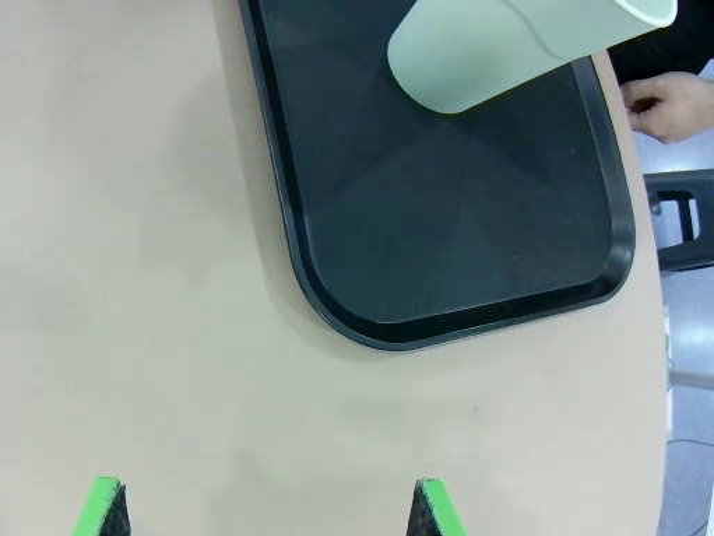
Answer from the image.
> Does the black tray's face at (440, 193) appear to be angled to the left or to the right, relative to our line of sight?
right
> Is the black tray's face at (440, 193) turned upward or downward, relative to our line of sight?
up
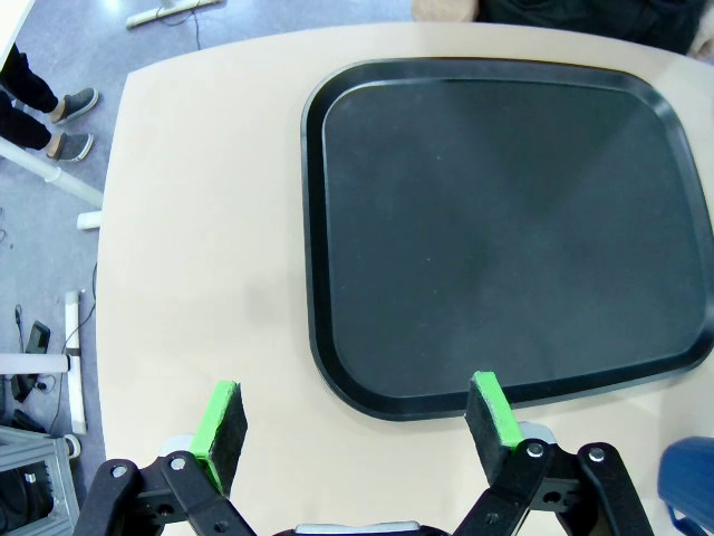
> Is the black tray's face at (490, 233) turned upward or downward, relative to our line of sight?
up
